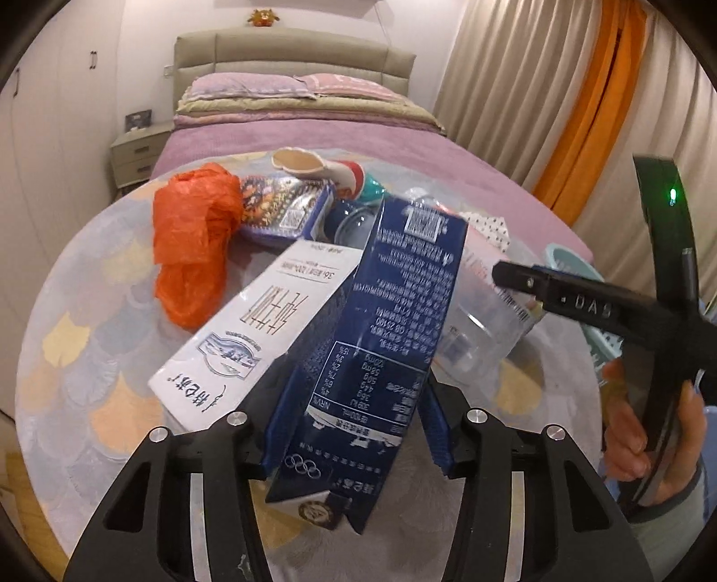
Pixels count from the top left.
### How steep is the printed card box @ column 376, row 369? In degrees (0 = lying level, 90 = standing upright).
27°

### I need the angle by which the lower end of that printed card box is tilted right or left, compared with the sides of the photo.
left by 19°

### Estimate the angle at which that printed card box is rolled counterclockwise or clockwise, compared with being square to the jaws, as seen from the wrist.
clockwise by 22°

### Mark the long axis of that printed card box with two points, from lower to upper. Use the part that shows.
column 316, row 525 and column 426, row 206

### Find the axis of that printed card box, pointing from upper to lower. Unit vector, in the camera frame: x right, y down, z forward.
(-0.33, 0.90, -0.27)

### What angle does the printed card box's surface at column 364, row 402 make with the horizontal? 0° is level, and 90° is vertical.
27°

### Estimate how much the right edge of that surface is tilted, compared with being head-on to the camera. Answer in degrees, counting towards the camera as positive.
-2

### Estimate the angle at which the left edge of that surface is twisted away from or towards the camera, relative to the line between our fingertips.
0°

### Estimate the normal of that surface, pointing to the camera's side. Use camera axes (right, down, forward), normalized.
(0.01, -0.29, -0.96)

